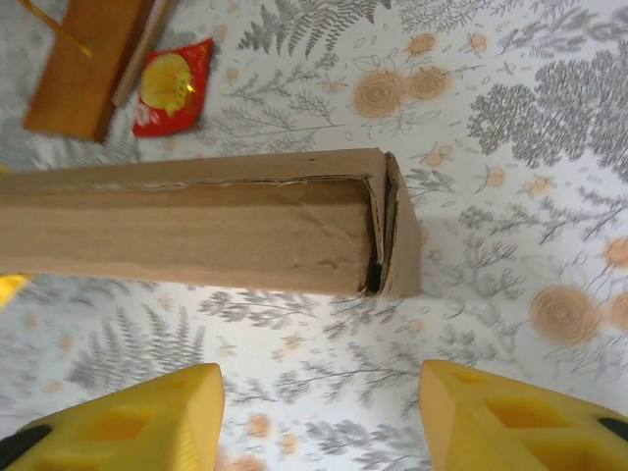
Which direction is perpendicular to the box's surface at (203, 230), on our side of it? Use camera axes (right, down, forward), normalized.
[-0.37, 0.09, -0.92]
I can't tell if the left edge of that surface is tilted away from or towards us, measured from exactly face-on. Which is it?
Away
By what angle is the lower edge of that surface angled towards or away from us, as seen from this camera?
5° away
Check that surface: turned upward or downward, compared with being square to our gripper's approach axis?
Up
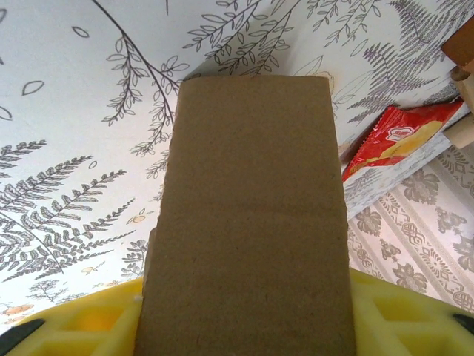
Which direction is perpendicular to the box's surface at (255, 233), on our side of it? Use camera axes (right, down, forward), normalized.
[0.00, -0.36, -0.93]
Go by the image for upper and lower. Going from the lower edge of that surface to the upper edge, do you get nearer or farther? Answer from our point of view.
Farther
